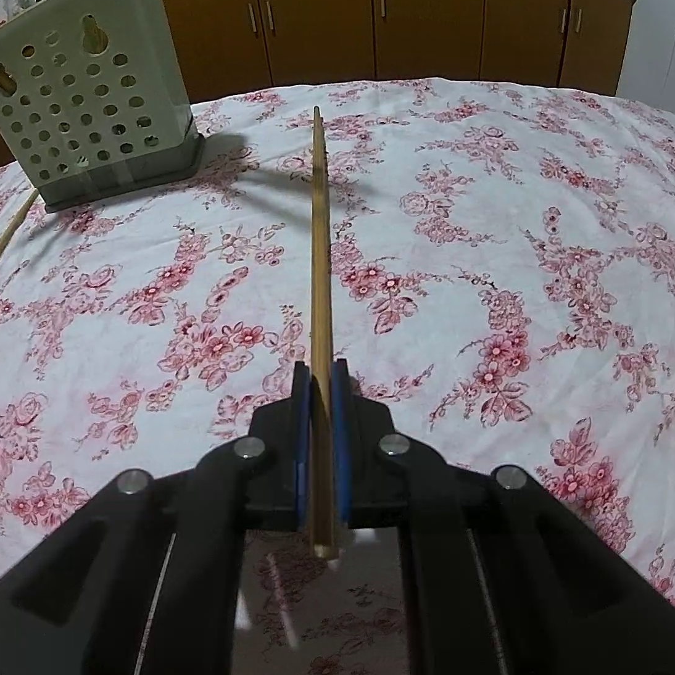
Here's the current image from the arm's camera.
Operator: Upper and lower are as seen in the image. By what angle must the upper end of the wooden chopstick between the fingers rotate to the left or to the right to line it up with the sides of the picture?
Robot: Turn it 1° right.
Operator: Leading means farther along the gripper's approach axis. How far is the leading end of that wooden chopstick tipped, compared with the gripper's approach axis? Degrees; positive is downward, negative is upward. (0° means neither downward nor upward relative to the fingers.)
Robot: -33
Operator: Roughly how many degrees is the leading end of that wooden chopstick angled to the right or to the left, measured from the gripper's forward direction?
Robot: 0°.
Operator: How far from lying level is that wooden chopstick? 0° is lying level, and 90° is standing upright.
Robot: 2°.
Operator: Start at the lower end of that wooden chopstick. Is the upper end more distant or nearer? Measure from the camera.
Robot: More distant.
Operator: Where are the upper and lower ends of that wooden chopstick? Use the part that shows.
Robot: (x=319, y=106) and (x=324, y=558)
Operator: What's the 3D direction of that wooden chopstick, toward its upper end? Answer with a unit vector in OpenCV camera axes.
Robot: x=-0.03, y=-0.83, z=0.56
